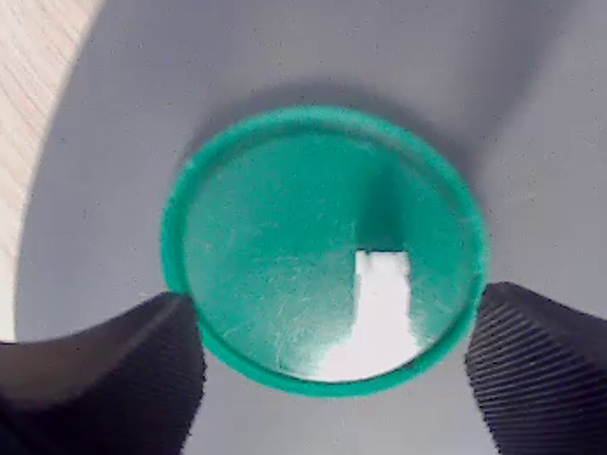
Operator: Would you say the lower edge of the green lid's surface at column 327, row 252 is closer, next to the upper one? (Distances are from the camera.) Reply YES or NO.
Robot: NO
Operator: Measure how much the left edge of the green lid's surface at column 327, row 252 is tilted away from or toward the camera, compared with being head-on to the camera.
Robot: 8° away from the camera
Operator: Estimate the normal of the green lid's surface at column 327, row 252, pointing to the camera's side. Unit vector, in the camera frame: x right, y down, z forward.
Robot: [-0.18, 0.26, -0.95]
